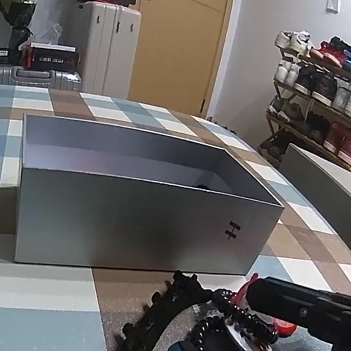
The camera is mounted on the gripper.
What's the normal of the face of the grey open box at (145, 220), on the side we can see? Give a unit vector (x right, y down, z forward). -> (0.38, 0.45, -0.81)
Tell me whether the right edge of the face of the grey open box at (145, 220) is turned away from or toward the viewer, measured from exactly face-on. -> away from the viewer
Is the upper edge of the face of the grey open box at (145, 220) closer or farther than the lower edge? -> closer
